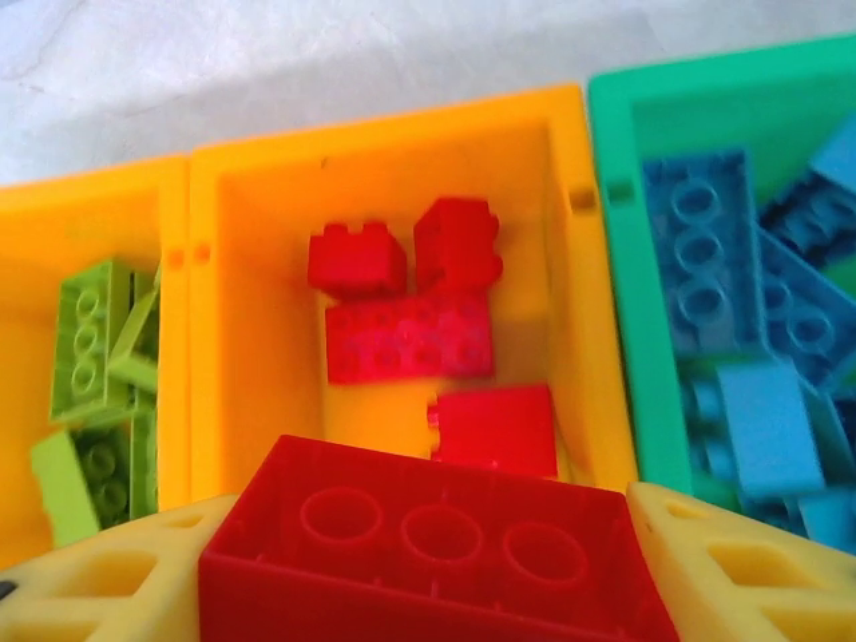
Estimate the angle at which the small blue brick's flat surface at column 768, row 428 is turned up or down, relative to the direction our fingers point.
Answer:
39 deg up
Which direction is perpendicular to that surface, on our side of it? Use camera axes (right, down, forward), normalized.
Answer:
x=-0.15, y=-0.22, z=-0.96
